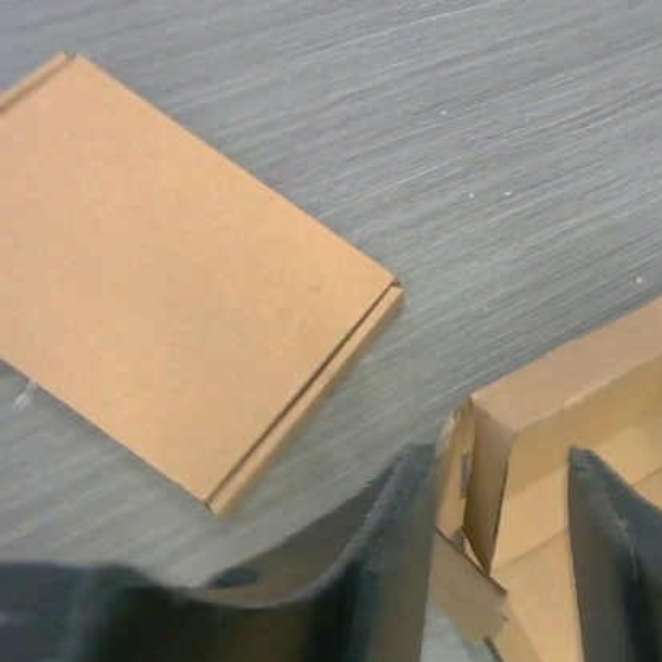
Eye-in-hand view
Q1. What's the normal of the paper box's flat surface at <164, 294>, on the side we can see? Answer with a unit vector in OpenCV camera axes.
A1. (-0.08, -0.37, -0.93)

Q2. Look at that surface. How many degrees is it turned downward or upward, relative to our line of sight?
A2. 25 degrees upward

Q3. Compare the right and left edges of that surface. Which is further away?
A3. the left edge

